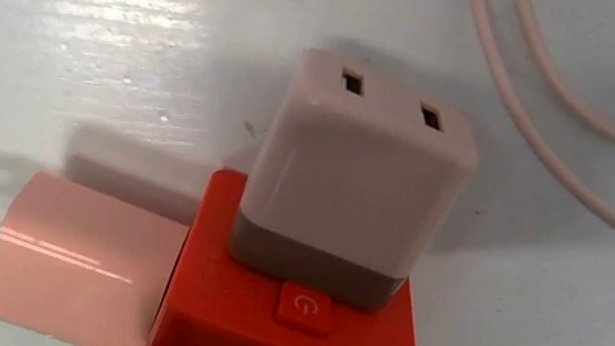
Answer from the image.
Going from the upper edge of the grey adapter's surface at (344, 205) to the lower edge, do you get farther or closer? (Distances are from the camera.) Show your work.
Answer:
Normal (right, down, forward): (-0.04, 0.42, -0.90)
Result: farther
